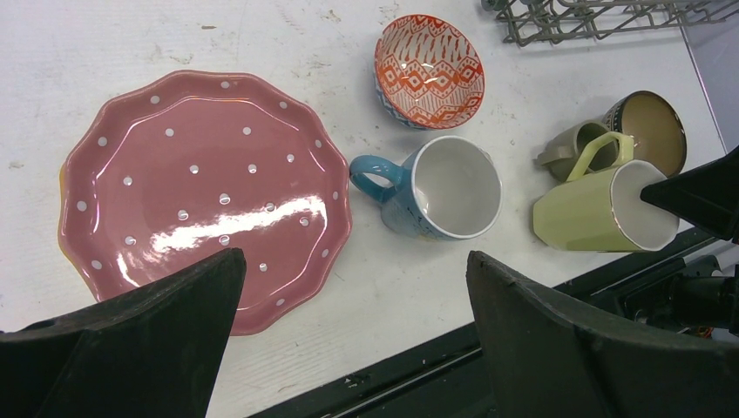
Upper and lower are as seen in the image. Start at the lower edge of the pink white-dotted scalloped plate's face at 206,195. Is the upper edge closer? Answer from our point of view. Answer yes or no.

no

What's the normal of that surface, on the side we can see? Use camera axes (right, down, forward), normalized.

[0.27, -0.16, -0.95]

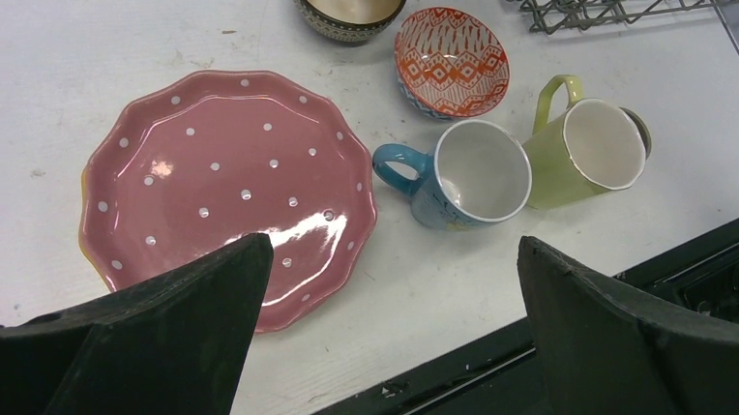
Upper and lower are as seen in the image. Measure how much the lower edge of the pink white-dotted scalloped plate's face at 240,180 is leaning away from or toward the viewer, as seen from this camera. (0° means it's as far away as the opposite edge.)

17° toward the viewer

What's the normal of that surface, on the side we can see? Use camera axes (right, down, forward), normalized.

[0.16, -0.23, -0.96]

